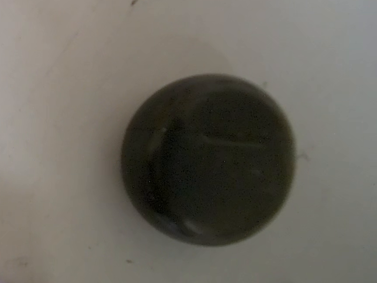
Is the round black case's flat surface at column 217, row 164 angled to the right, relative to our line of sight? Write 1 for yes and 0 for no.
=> 1
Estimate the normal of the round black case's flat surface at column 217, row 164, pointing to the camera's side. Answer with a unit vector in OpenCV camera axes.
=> [0.64, 0.03, -0.77]
